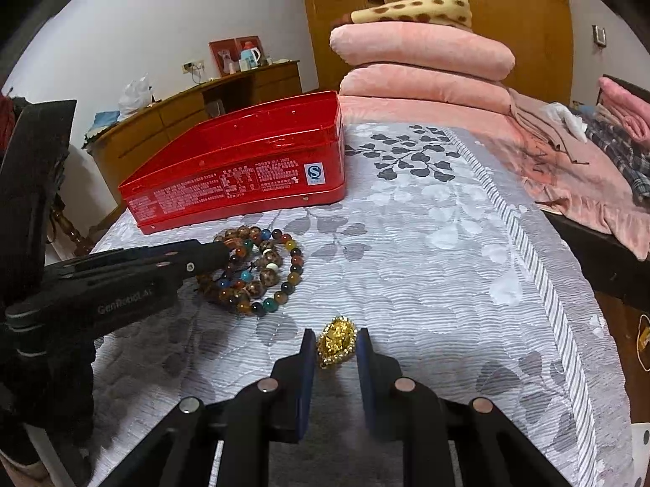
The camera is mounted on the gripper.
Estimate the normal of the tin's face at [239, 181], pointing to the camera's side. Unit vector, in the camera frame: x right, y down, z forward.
[-0.04, 0.65, -0.76]
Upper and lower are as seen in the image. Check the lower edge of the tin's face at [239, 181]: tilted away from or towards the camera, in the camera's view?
Away from the camera.
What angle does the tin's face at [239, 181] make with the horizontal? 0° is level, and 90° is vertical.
89 degrees.
